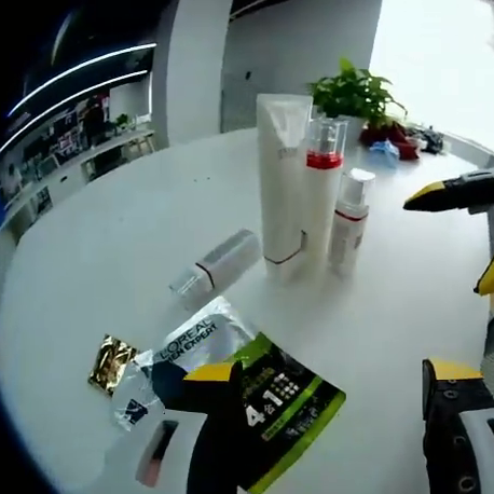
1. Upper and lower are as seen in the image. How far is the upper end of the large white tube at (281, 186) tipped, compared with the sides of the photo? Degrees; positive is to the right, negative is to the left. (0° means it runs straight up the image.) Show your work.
Ends: upper (284, 93); lower (283, 280)
Result: 0
